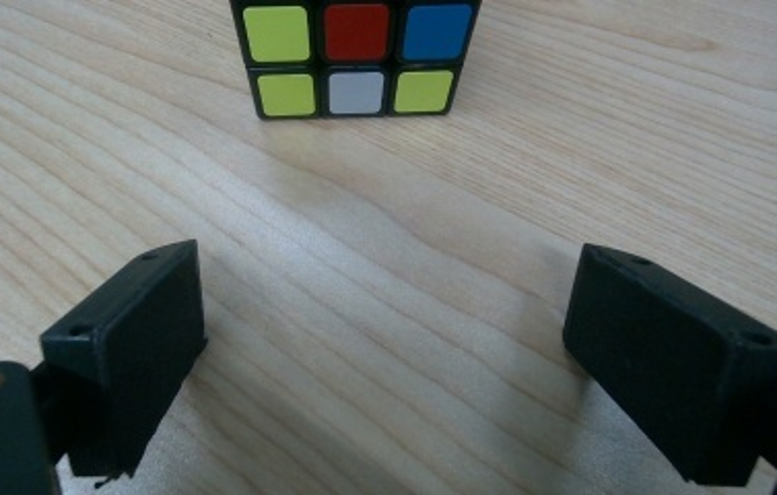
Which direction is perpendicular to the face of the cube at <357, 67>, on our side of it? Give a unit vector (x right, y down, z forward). (0.09, 0.84, -0.53)
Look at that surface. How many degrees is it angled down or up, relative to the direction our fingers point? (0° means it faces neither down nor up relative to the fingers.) 39° down.
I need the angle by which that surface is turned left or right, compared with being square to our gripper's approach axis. 2° right.
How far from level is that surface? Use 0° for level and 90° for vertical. 85°.
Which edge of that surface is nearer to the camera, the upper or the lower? The upper edge.
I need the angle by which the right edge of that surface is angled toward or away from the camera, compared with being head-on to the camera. 4° away from the camera.
